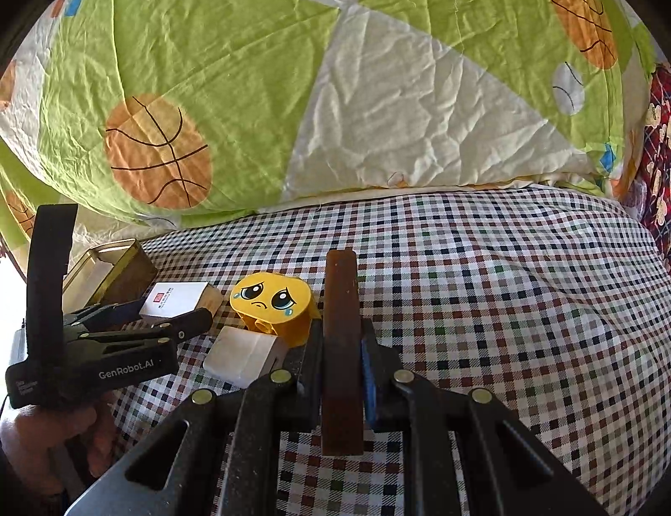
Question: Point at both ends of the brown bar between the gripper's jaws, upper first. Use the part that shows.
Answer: (341, 249) and (341, 455)

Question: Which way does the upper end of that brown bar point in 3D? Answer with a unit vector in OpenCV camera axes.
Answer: x=0.01, y=-0.78, z=0.63

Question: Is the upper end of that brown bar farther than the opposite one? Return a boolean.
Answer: true

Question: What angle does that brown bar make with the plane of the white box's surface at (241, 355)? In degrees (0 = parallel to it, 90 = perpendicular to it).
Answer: 13 deg

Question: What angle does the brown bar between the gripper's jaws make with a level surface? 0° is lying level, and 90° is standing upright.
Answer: 8 deg

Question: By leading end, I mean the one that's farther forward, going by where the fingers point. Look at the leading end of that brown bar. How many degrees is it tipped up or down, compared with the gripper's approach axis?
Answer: 36 deg up

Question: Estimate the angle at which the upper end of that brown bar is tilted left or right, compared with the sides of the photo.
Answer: 0 deg

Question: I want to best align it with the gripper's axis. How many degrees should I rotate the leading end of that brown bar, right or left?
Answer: 0 deg

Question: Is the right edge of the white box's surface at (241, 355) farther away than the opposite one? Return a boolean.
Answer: false

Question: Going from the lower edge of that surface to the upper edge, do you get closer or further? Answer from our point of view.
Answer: further

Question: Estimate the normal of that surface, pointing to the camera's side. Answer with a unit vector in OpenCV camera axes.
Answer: x=-0.24, y=-0.77, z=-0.59

